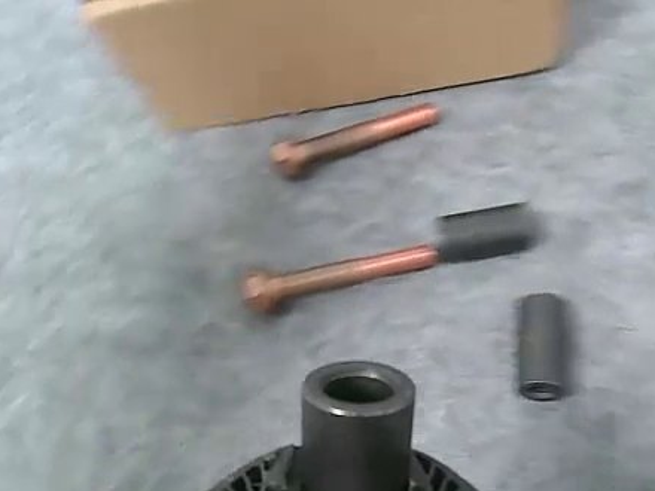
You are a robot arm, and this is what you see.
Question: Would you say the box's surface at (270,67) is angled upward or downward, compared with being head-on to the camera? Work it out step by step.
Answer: Normal (right, down, forward): x=-0.03, y=0.84, z=-0.54
Result: down

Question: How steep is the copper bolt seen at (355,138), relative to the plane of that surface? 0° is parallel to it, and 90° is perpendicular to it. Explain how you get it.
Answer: Ends: left (272,165); right (439,110)
Axis, right to left (right, down, forward): x=-0.94, y=0.33, z=-0.05
Other normal: x=-0.03, y=0.84, z=-0.54
Result: 19°

